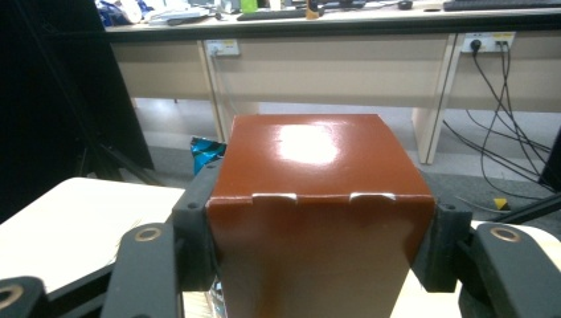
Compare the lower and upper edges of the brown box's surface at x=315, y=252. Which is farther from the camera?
lower
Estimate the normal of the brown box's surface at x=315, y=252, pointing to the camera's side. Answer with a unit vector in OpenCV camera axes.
[0.01, 0.52, -0.85]
